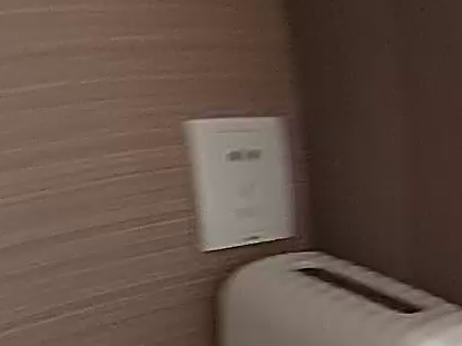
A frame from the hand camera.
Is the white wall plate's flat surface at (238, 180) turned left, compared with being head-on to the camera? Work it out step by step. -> Normal (right, down, forward): x=0.68, y=0.07, z=-0.73
Result: Nope
